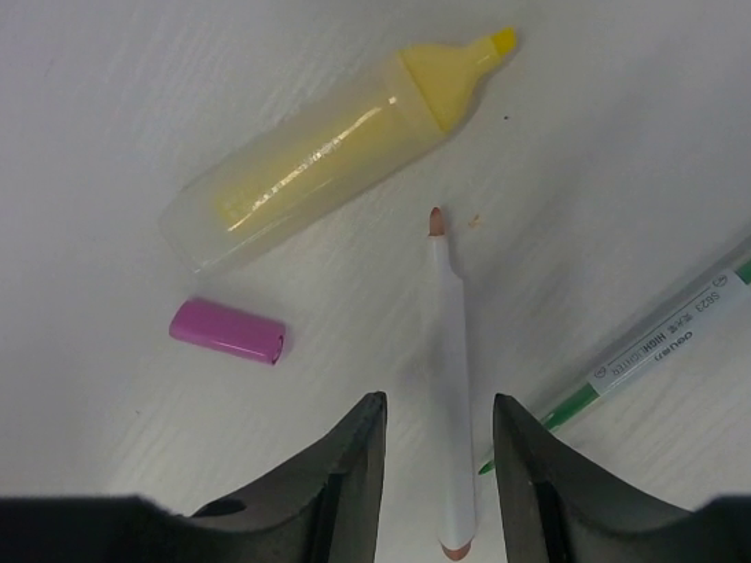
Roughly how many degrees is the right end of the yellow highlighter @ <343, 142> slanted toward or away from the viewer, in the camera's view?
toward the viewer by 14°
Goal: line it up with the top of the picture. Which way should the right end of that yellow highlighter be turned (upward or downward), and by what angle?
turn it downward by 33°
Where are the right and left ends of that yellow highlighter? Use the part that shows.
<514, 33> and <177, 251>
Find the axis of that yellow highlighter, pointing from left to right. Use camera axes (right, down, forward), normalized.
x=0.83, y=-0.47, z=-0.29
